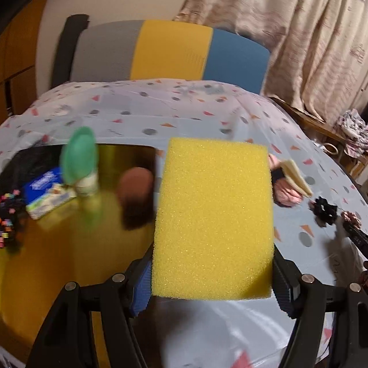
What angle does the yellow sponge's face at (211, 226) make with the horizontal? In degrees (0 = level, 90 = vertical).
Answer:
26 deg
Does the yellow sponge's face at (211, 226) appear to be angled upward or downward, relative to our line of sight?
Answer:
upward
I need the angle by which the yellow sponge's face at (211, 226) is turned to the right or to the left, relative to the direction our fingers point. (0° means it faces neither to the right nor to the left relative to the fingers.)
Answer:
to the right by 6 deg
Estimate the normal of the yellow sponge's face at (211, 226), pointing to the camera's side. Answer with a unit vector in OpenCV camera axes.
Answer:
[-0.04, -0.39, -0.92]
